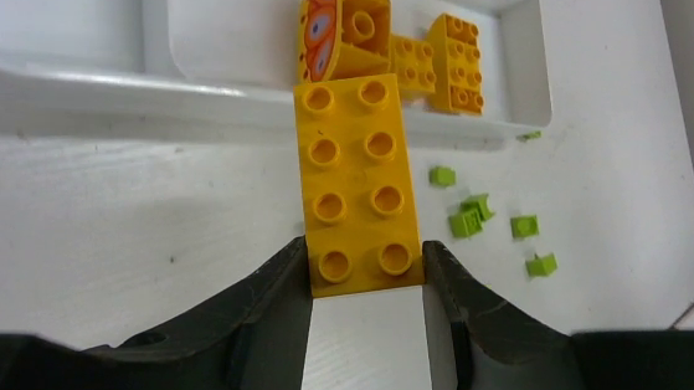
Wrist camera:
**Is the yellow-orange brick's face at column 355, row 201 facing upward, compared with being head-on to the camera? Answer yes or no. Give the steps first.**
Normal (right, down, forward): x=-0.09, y=-0.21, z=-0.97
Result: yes

